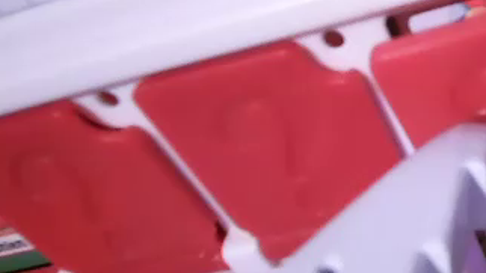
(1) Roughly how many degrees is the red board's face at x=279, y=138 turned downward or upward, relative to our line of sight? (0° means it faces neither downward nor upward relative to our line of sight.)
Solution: Down by 40 degrees
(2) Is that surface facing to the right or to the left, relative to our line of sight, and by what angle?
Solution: Left by 15 degrees
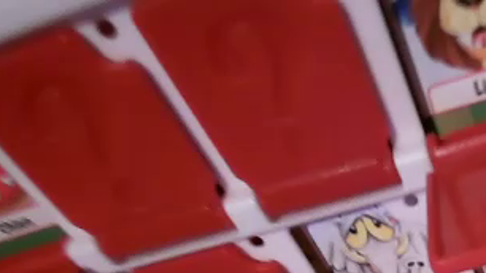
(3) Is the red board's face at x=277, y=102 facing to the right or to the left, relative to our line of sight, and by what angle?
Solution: Left by 9 degrees
